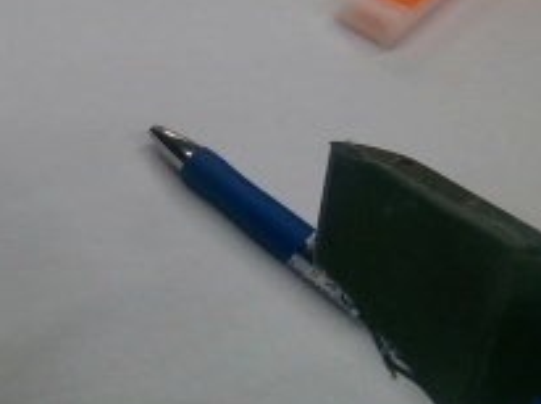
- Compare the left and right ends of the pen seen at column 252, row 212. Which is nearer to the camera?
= right
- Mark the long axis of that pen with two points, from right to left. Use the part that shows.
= column 362, row 312 and column 155, row 124
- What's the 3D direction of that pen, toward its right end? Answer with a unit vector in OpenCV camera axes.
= x=0.72, y=0.68, z=-0.13
